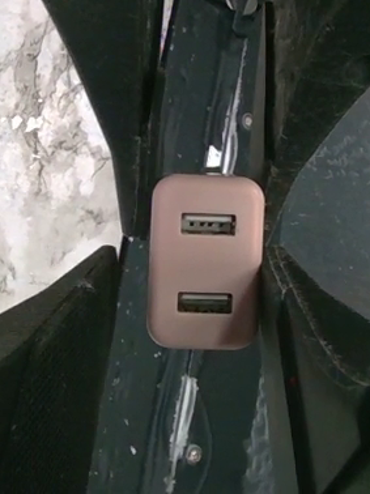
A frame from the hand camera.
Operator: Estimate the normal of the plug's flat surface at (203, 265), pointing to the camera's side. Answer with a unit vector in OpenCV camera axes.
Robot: [0.02, 0.14, -0.99]
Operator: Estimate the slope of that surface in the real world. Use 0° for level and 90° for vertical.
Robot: 30°
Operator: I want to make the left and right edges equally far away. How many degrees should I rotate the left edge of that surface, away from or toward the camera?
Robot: turn it away from the camera by 3°
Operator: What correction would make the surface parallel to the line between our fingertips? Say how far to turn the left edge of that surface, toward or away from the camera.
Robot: turn it away from the camera by 3°
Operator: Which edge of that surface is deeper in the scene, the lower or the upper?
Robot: lower
